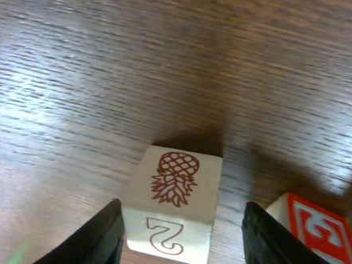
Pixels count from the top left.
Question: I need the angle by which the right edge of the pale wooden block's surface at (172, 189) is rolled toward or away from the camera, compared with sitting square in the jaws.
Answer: 2 degrees away

